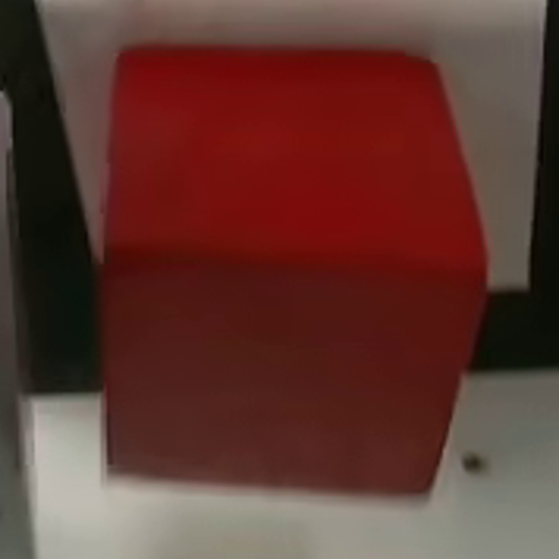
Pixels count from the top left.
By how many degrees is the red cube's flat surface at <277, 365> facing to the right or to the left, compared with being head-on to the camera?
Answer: 0 degrees.
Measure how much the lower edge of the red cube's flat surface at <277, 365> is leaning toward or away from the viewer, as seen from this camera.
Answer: Away from the viewer by 45 degrees.
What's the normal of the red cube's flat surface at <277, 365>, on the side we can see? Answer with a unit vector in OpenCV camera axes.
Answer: [0.00, 0.65, -0.76]
